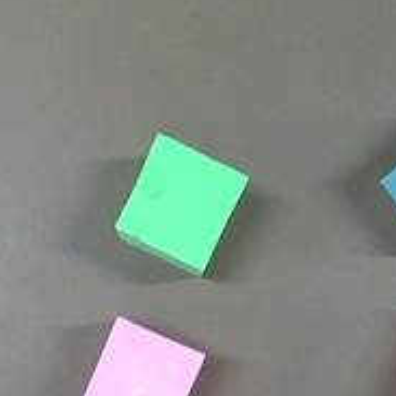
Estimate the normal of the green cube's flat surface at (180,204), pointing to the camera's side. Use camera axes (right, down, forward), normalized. x=0.05, y=-0.16, z=-0.99
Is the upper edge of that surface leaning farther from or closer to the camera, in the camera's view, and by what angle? Farther by 9 degrees.
